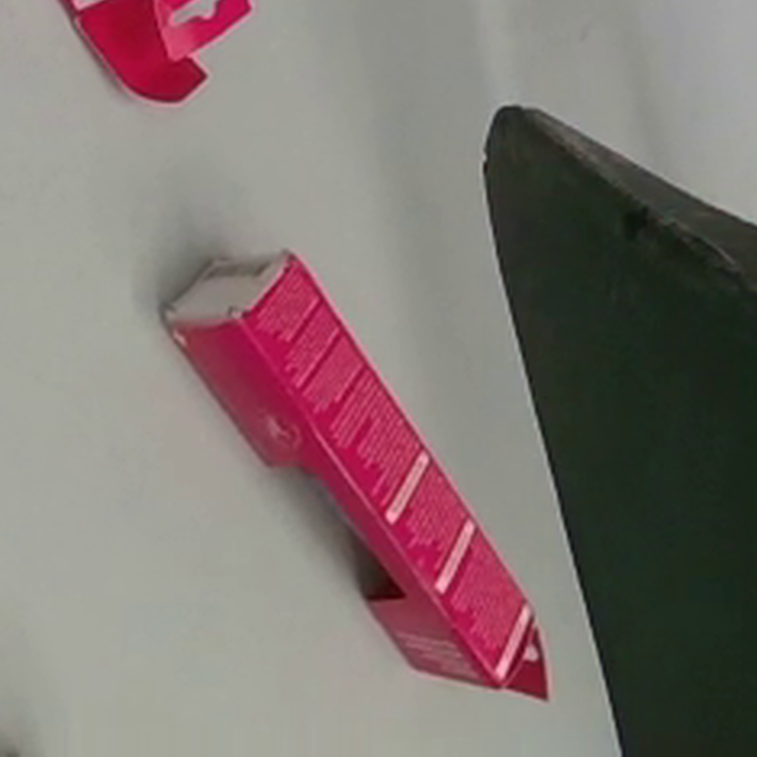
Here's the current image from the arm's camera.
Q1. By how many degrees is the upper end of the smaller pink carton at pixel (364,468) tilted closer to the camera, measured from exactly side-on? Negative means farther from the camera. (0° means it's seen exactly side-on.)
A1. 33

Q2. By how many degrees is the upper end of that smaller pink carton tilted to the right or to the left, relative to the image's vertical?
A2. 35 deg left.

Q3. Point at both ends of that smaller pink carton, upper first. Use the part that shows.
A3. (218,261) and (532,708)

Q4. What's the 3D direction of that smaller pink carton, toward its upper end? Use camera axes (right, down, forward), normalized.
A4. x=-0.50, y=-0.72, z=-0.48

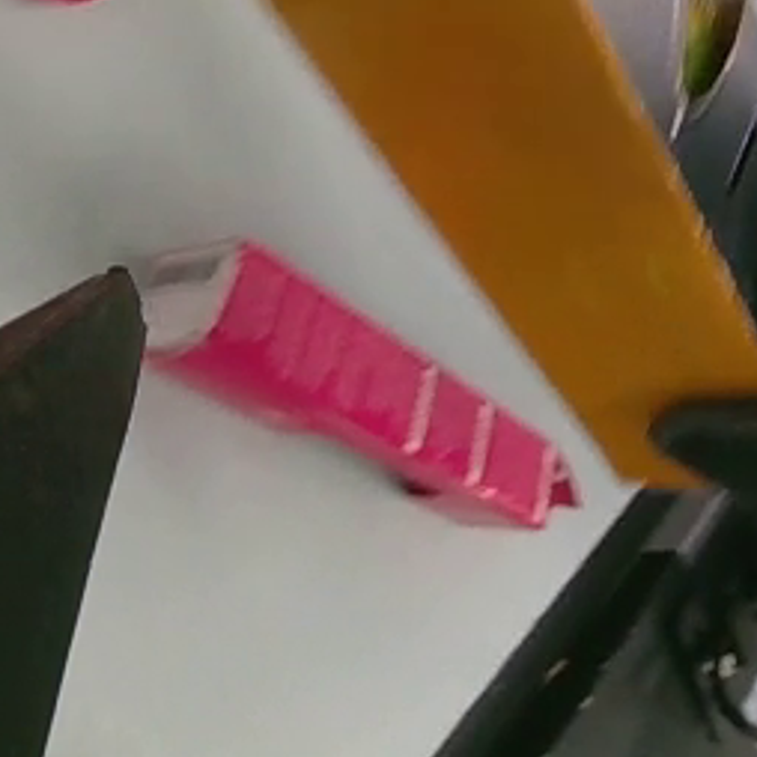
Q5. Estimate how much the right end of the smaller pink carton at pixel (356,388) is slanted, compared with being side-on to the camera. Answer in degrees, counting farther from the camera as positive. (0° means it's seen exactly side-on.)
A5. 41

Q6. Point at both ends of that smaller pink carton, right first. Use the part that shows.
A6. (572,512) and (141,263)

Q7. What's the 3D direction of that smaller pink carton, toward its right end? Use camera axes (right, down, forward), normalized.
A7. x=0.66, y=0.39, z=0.64

